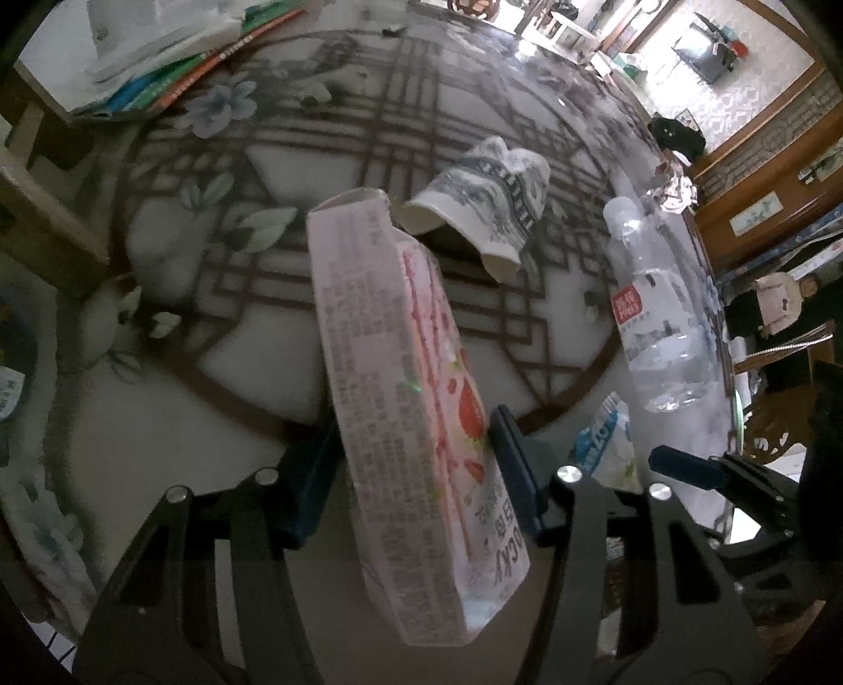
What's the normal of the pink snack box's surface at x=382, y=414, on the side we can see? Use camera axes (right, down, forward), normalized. x=-0.04, y=-0.05, z=-1.00
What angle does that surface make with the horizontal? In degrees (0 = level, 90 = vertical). 22 degrees
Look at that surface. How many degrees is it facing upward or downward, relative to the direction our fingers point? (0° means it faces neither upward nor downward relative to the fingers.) up by 20 degrees
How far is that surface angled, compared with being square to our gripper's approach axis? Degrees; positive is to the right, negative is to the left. -3
